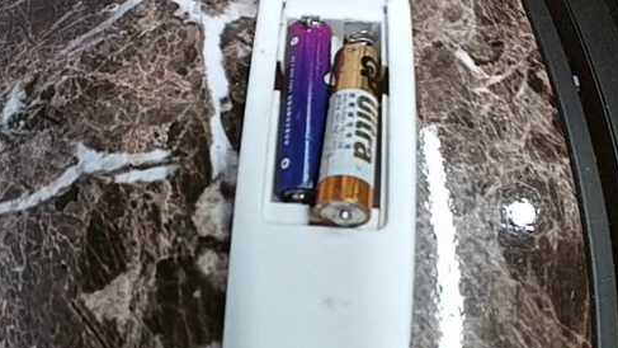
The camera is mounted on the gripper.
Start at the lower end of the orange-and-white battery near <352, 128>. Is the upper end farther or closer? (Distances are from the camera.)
Farther.
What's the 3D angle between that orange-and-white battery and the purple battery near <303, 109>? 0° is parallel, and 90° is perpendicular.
7°.
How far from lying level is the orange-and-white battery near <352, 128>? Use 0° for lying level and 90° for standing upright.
7°.
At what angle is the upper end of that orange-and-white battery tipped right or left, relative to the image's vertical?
5° right.
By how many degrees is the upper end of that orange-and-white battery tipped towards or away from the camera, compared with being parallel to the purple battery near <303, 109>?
6° away.
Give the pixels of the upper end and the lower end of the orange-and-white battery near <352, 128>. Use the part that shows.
<360, 30> and <343, 226>
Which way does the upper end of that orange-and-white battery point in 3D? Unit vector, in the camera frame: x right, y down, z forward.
x=0.12, y=-0.88, z=0.47
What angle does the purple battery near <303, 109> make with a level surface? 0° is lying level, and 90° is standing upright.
0°.
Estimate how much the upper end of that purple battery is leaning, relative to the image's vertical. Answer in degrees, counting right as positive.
6
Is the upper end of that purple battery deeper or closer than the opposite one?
Deeper.
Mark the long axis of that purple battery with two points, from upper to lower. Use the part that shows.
<312, 18> and <294, 201>
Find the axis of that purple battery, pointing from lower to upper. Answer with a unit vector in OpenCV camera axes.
x=0.08, y=-0.92, z=0.37
